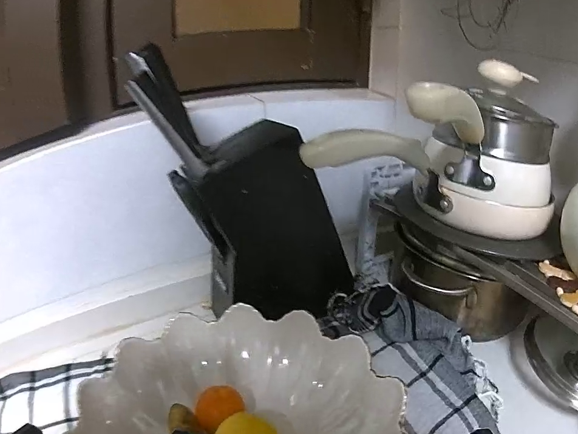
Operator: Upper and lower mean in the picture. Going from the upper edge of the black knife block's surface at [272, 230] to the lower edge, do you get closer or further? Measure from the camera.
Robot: further
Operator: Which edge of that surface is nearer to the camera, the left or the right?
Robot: left
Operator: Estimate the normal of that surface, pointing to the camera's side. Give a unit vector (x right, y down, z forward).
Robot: (0.42, 0.32, -0.85)
